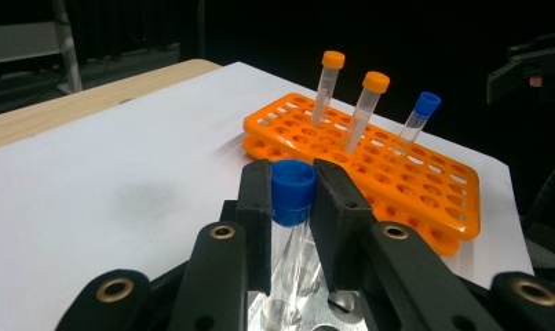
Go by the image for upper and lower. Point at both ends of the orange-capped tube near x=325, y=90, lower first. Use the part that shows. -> x=315, y=126 and x=335, y=51
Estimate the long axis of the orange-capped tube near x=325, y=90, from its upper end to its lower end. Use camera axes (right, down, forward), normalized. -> x=-0.14, y=0.76, z=0.63
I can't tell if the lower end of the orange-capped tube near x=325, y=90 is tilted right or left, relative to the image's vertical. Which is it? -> left
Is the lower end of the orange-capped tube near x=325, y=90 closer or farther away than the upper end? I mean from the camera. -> farther away
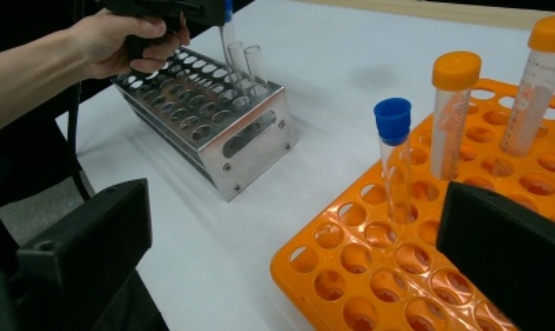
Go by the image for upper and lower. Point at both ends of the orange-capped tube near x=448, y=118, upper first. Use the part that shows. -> x=457, y=52 and x=441, y=179
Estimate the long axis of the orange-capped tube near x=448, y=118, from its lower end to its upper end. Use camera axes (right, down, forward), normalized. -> x=-0.30, y=-0.65, z=-0.70
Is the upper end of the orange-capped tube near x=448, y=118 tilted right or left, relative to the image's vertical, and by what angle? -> right by 7 degrees
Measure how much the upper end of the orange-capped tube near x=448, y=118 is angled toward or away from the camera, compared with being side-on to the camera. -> toward by 43 degrees
